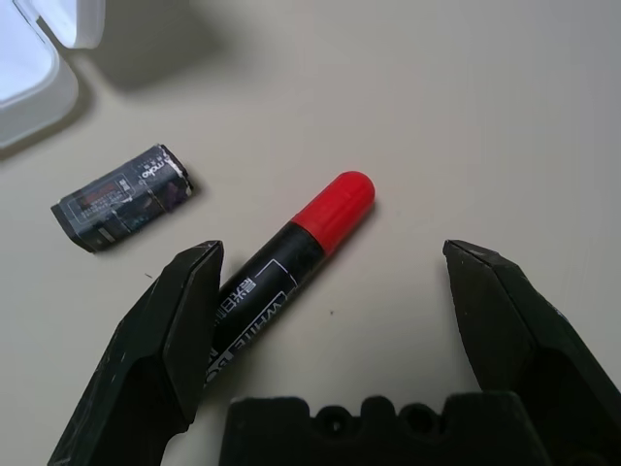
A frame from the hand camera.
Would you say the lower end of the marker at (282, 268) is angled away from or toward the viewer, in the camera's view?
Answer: toward the viewer
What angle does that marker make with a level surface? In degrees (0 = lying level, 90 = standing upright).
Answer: 1°
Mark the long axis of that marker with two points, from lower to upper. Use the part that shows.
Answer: (192, 368) and (366, 176)
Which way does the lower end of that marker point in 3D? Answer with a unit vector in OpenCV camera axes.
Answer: (-0.64, 0.71, -0.30)
